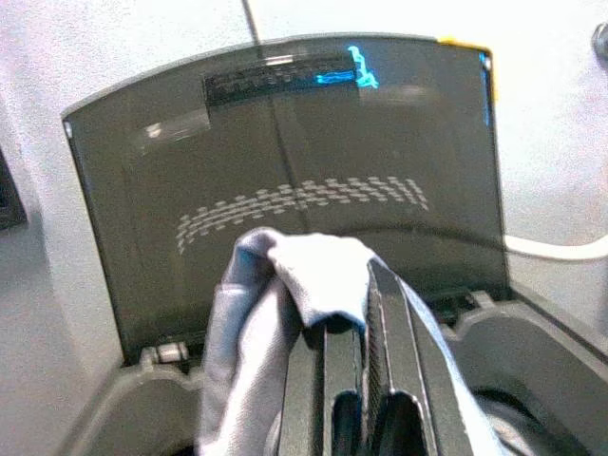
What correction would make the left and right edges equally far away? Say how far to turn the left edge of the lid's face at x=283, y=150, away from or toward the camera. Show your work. Normal (right, down, forward): (0.08, 0.22, -0.97)
Result: Turn it away from the camera by 2 deg
